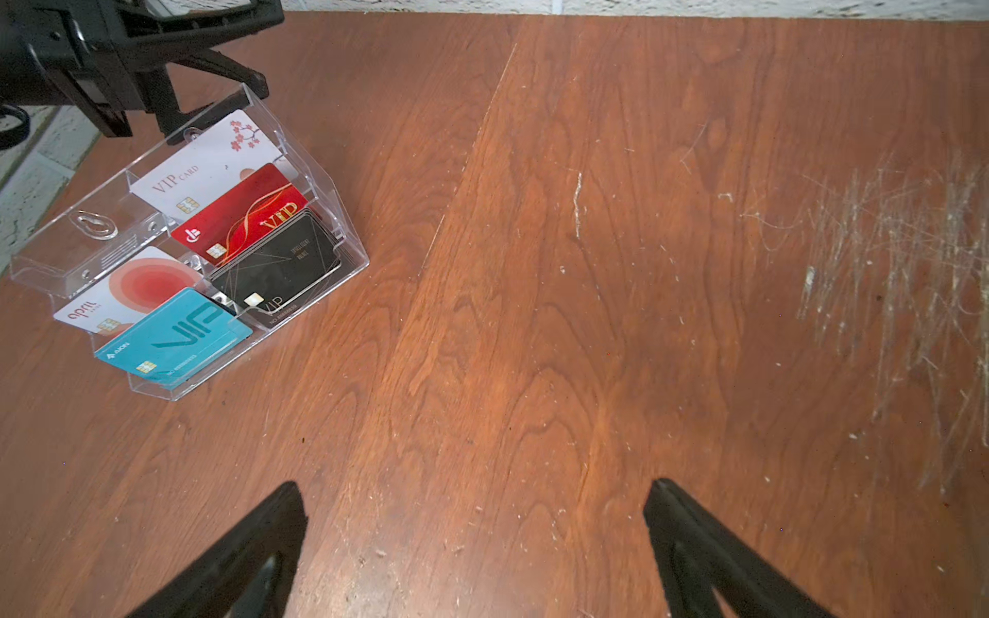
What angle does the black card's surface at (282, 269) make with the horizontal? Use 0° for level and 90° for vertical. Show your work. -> Normal (right, down, forward): x=0.40, y=0.57, z=-0.72
Up: x=-0.19, y=-0.32, z=-0.93
Result: 65 degrees
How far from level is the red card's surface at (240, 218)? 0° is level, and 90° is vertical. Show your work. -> Normal (right, down, forward): x=0.31, y=0.37, z=-0.88
Up: x=-0.19, y=-0.32, z=-0.93
Result: 50 degrees
